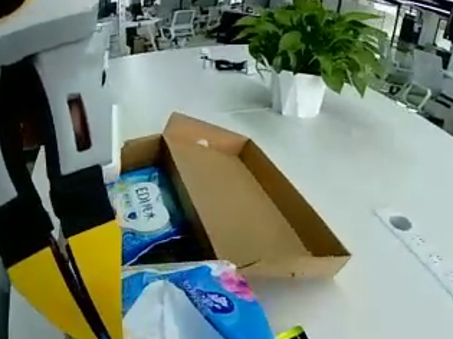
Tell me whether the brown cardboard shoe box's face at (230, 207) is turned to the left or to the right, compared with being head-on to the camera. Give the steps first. Normal (right, down, forward): [0.47, -0.82, -0.33]
Result: To the right.
